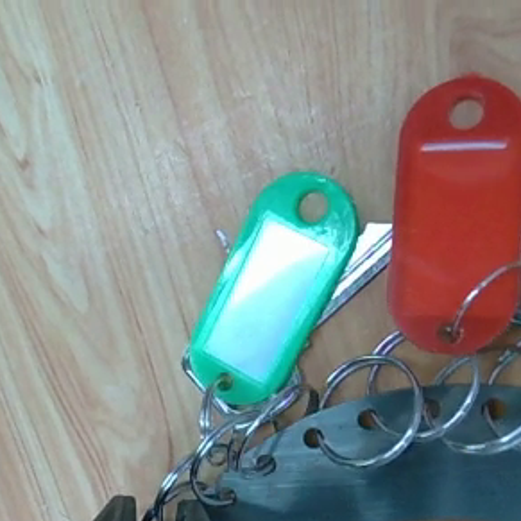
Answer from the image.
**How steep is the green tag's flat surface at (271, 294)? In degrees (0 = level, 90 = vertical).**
2°

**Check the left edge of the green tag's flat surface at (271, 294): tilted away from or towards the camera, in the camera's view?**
away from the camera

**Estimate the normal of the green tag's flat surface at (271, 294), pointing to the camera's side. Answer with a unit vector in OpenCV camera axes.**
(-0.23, -0.03, -0.97)

